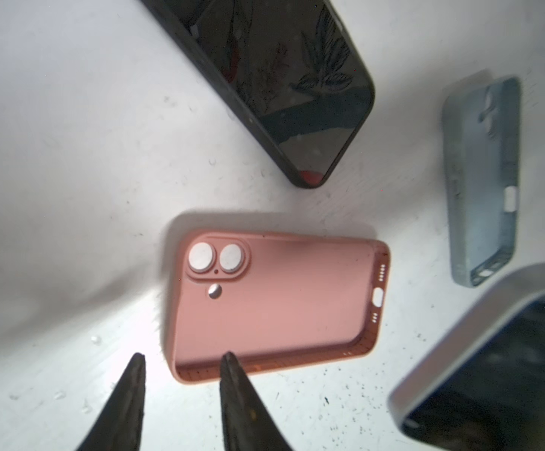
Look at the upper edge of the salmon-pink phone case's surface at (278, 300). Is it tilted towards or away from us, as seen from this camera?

Towards us

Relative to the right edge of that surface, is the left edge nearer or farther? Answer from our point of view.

Nearer

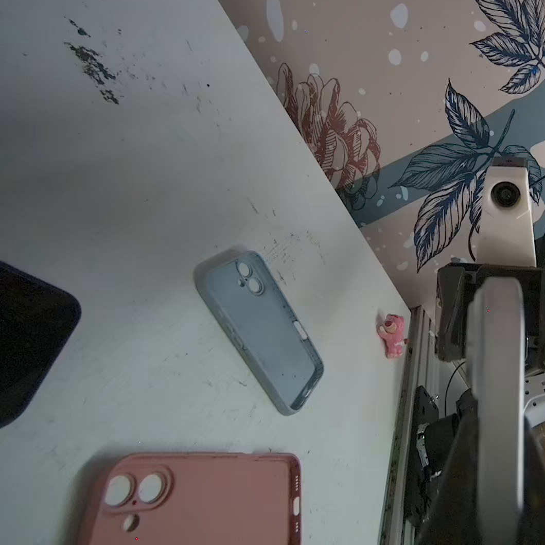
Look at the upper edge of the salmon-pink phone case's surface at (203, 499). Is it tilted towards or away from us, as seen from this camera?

Away from us

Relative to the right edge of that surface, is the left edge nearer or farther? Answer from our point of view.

Nearer

